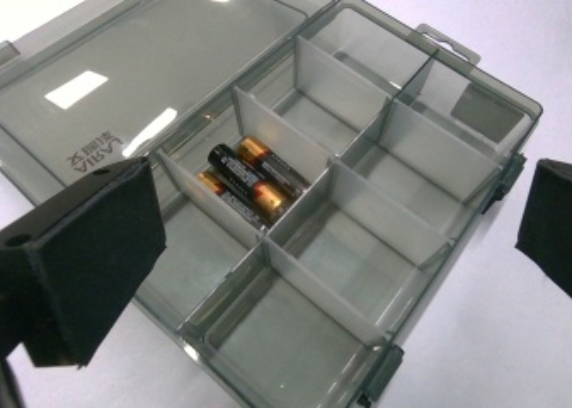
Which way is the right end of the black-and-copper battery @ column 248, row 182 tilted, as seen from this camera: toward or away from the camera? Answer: Toward
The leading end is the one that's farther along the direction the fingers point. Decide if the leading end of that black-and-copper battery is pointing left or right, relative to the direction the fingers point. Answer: Left
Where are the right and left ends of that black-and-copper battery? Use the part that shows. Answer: column 283, row 213 and column 212, row 150
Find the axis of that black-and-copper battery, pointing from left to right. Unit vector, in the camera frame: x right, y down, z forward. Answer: (0.72, 0.63, -0.29)
